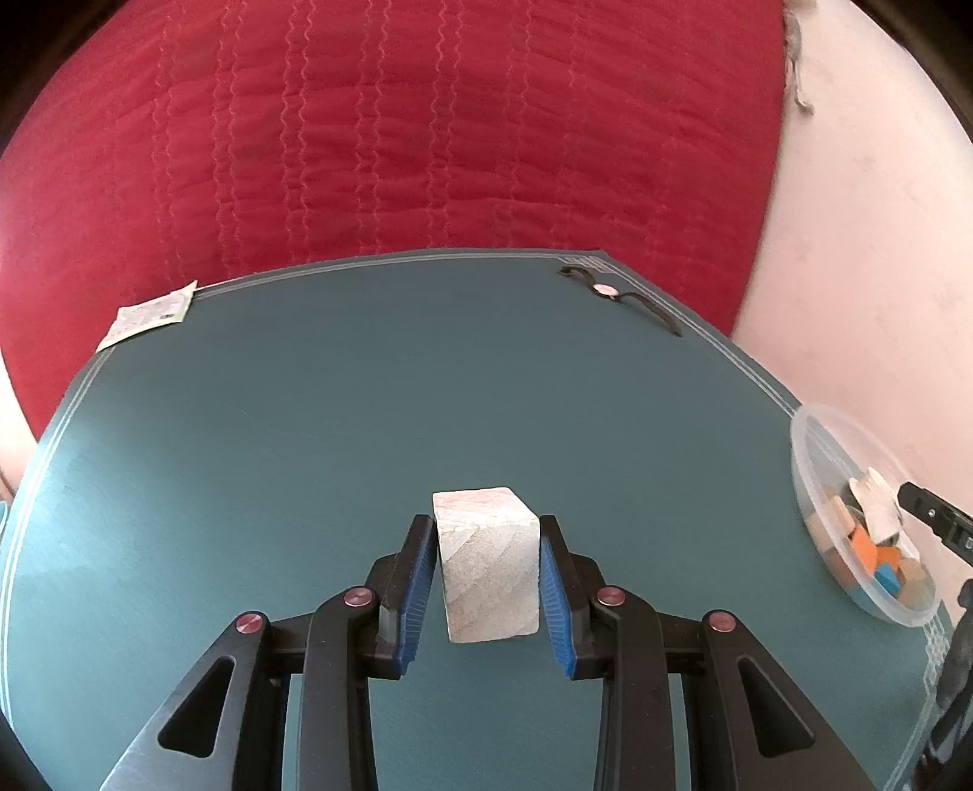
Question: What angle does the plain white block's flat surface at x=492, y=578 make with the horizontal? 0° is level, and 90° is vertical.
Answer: 48°

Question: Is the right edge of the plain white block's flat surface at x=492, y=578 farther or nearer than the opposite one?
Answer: farther

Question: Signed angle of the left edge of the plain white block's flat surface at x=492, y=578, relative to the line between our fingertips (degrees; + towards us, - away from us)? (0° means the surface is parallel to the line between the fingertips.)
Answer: 8

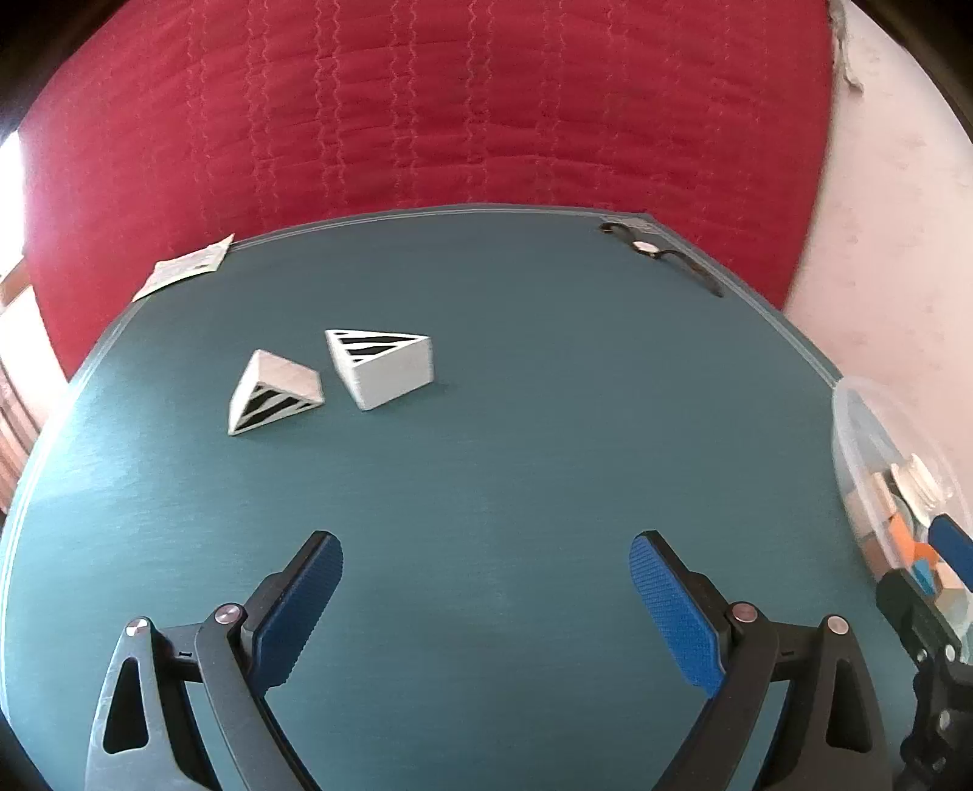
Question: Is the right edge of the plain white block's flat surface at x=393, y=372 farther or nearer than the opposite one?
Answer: farther

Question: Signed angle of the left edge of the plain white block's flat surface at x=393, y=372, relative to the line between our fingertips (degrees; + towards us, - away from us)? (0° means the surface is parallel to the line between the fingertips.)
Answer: 35

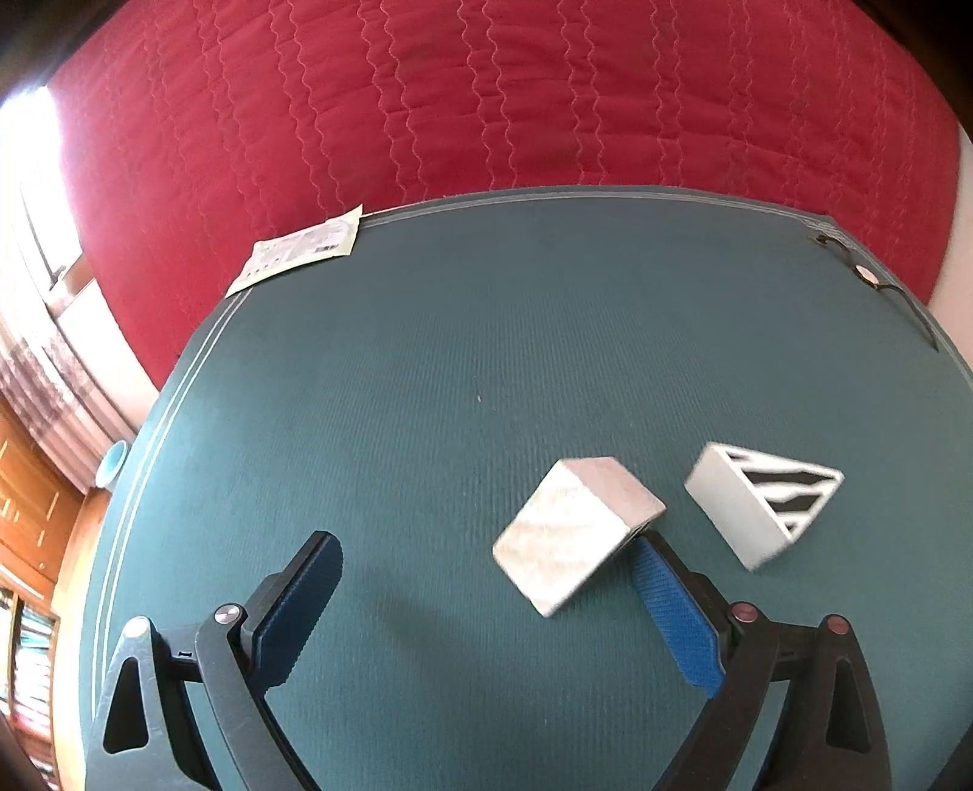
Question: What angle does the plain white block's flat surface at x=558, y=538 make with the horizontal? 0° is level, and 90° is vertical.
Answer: 44°

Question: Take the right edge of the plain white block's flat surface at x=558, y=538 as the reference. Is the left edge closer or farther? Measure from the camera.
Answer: farther

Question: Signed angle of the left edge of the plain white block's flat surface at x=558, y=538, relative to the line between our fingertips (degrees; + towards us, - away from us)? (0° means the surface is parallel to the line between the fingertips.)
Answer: -48

